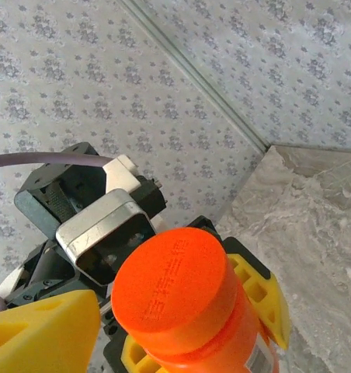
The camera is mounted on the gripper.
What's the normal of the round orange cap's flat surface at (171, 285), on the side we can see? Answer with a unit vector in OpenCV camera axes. [-0.31, -0.75, -0.59]
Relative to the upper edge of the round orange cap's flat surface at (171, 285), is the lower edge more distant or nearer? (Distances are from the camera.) Nearer
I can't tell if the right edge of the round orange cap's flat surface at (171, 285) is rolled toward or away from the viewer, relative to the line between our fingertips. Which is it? Toward the viewer
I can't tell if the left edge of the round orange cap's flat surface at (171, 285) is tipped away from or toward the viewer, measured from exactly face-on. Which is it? Away from the viewer
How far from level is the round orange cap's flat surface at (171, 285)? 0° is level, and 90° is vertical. 28°
